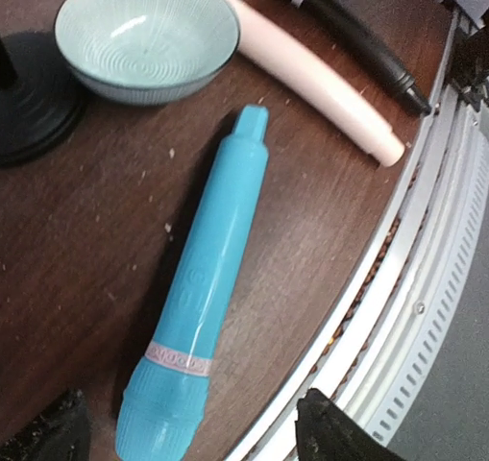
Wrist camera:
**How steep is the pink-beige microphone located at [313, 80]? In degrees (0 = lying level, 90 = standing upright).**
5°

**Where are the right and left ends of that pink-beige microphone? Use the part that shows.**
[395, 162] and [221, 10]

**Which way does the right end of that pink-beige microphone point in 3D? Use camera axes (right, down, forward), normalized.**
[0.76, 0.60, 0.24]

